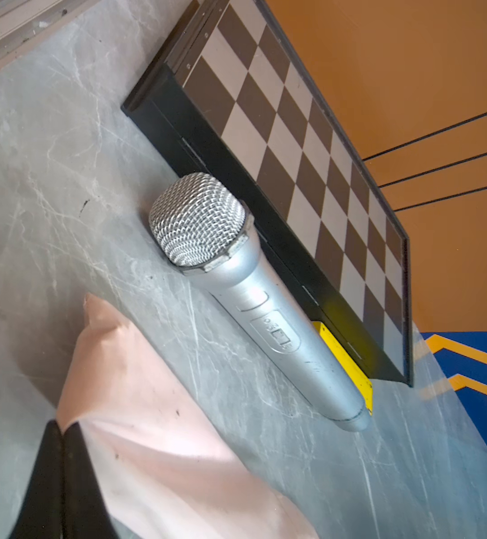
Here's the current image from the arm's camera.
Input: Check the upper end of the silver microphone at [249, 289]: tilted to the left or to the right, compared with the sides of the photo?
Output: Left.
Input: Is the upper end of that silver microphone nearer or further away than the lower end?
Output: Nearer.
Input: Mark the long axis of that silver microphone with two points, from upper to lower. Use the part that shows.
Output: [170, 186] and [358, 431]
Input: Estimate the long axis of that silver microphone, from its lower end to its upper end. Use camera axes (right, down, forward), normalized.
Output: x=-0.42, y=-0.61, z=-0.67
